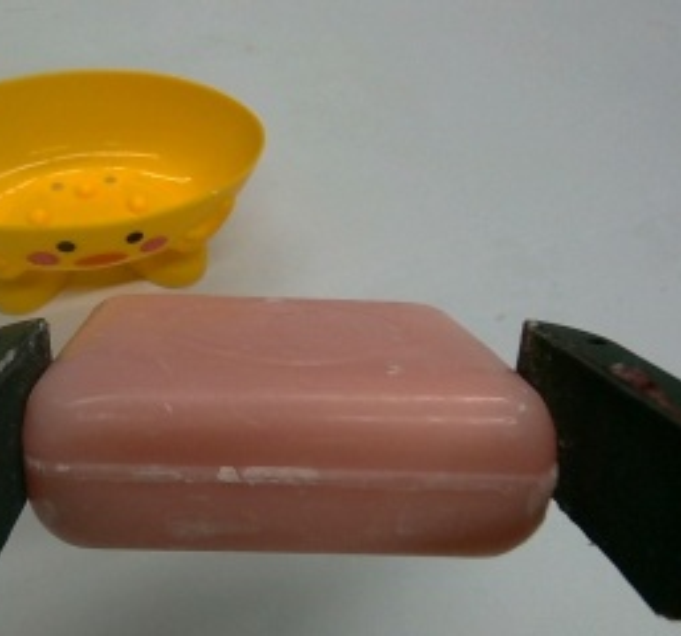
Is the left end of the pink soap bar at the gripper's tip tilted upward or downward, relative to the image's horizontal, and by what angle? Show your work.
Ends: left x=23, y=454; right x=557, y=460
Result: 1° upward
